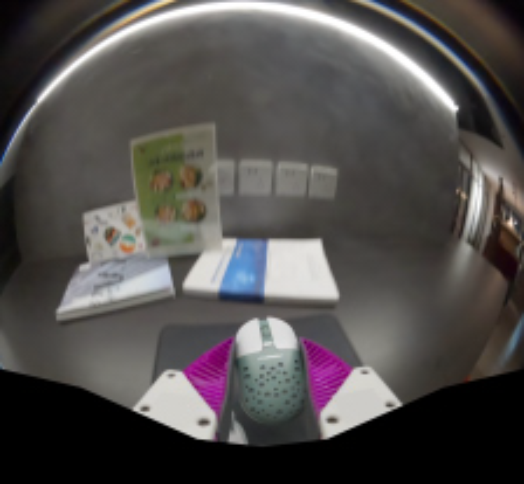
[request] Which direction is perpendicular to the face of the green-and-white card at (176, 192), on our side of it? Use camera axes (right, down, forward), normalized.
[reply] x=0.16, y=0.40, z=-0.90
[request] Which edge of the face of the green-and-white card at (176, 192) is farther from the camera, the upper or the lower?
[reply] Lower
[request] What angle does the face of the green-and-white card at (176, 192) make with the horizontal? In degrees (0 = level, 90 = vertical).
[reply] 89°
